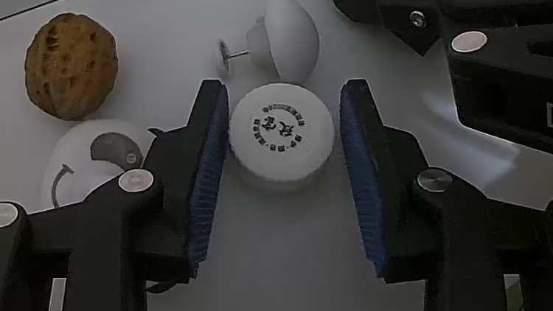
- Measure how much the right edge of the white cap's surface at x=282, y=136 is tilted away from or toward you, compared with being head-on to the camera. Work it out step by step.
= Normal (right, down, forward): (0.10, -0.21, -0.97)
Result: Away by 7 deg.
